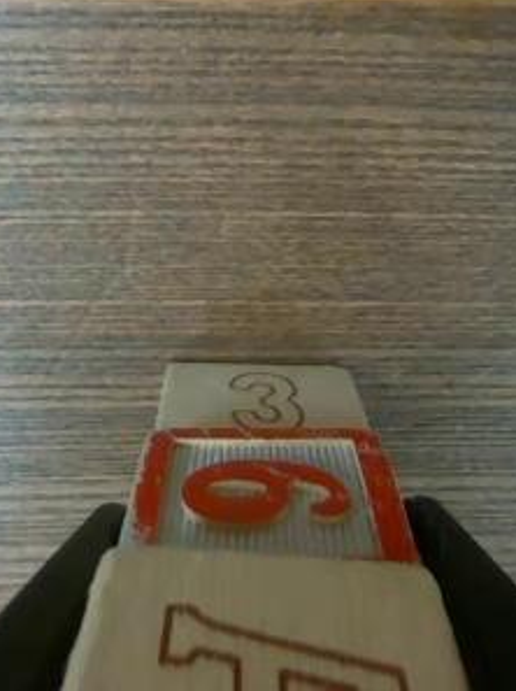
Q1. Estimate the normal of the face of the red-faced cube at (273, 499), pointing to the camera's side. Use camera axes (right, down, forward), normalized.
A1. (0.03, -0.92, -0.39)

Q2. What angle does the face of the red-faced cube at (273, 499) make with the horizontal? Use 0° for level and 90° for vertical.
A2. 88°.

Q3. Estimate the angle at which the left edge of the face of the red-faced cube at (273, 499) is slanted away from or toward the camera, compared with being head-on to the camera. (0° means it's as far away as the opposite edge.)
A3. 3° toward the camera.

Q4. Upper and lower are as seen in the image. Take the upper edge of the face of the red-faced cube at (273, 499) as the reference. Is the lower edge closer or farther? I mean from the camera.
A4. Closer.

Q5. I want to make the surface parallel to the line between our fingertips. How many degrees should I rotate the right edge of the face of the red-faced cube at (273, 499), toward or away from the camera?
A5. Turn it 1° toward the camera.

